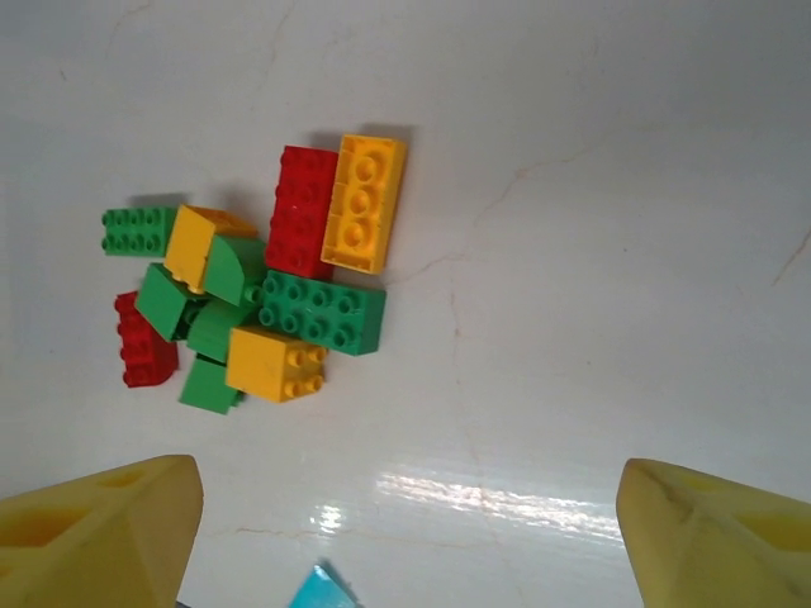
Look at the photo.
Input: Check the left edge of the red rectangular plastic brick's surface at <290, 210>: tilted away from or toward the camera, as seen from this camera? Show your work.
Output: Normal (right, down, forward): x=-0.41, y=0.04, z=-0.91
Result: away
